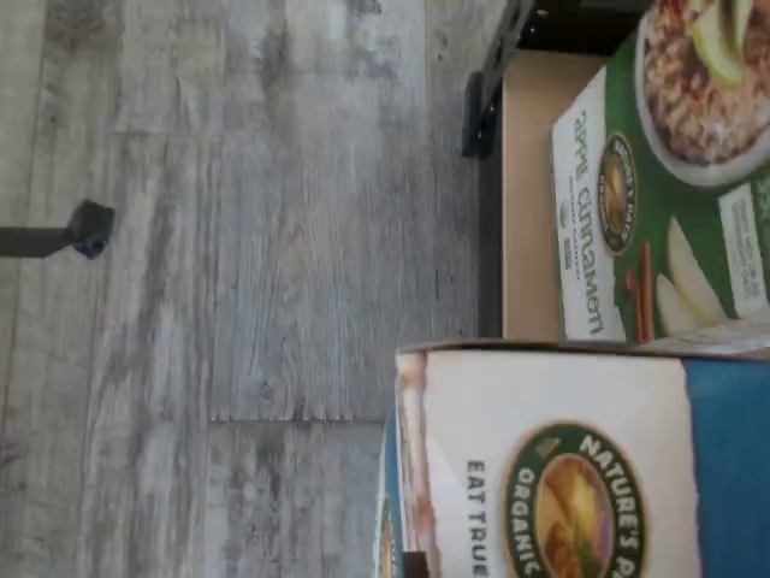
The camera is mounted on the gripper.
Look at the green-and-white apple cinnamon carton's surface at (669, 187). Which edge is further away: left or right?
left

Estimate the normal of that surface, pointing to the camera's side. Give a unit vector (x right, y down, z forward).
x=-0.99, y=0.02, z=-0.11

